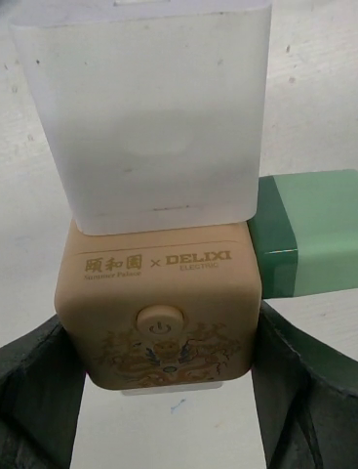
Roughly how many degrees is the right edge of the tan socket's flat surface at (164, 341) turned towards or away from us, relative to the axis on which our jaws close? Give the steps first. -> Normal (right, down, forward): (0.05, 0.58, -0.81)
Line between the fingertips: (1.00, 0.00, -0.02)
Result: 4 deg away
